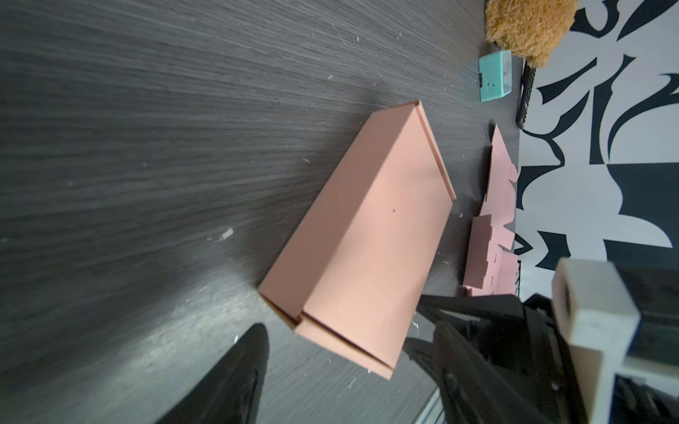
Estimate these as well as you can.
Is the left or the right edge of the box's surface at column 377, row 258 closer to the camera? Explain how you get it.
Normal (right, down, forward): (0.68, 0.08, -0.73)
Result: The left edge
